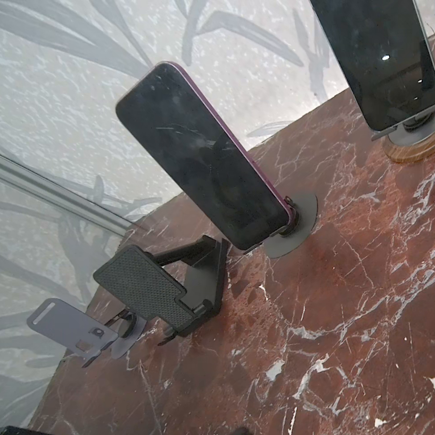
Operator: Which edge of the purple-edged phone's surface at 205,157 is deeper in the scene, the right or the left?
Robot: The left edge.
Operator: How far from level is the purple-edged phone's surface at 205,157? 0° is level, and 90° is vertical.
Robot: 65°.
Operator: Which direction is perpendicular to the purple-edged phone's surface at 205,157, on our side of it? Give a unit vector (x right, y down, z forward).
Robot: [-0.45, 0.39, -0.80]
